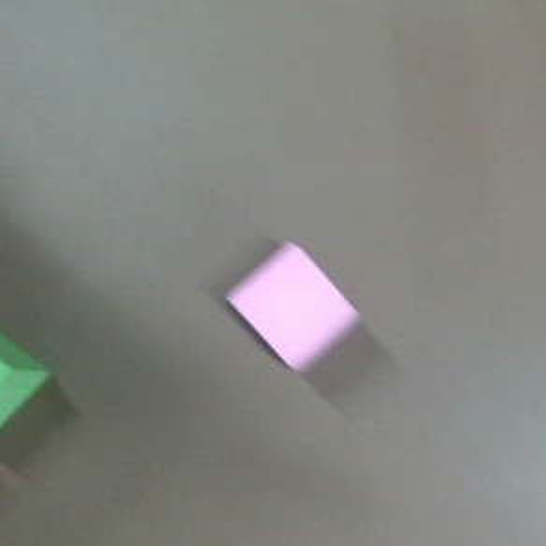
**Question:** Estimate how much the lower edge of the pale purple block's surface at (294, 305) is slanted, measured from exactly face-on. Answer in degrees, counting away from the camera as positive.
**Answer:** -8

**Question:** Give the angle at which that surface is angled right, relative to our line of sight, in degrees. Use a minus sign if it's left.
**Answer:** -7

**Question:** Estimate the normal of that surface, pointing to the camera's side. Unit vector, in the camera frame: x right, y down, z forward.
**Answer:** (-0.14, -0.19, -0.97)

